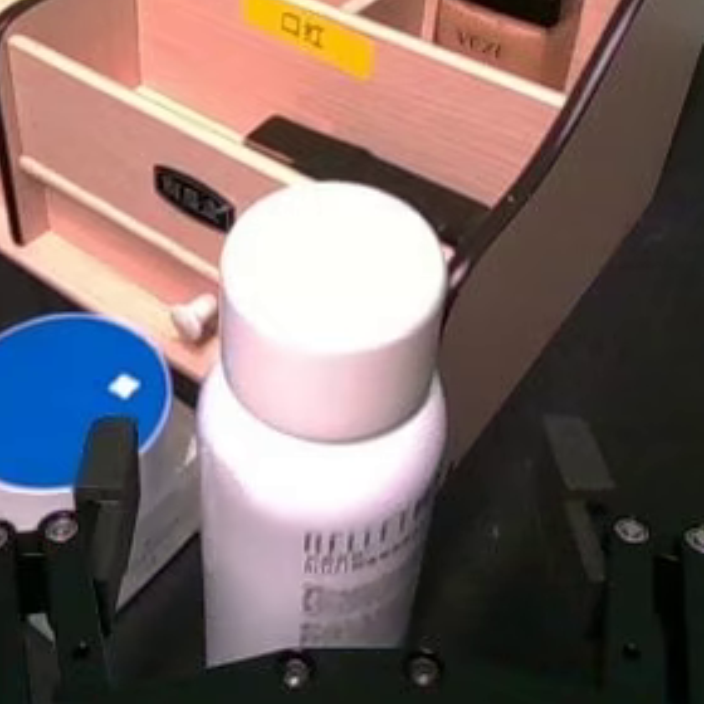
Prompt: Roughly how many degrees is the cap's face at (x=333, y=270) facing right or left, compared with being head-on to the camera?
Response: 6 degrees right

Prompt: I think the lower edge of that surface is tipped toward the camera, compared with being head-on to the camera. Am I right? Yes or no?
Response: Yes

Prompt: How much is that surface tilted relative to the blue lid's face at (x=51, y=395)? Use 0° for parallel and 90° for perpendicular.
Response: 9 degrees

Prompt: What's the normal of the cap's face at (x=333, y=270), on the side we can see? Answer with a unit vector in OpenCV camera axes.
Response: x=0.09, y=-0.55, z=-0.83

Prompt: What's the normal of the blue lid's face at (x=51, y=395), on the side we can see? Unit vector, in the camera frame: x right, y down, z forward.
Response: x=0.05, y=-0.67, z=-0.74

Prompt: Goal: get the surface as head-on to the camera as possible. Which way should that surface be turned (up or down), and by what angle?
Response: Turn it 41 degrees down

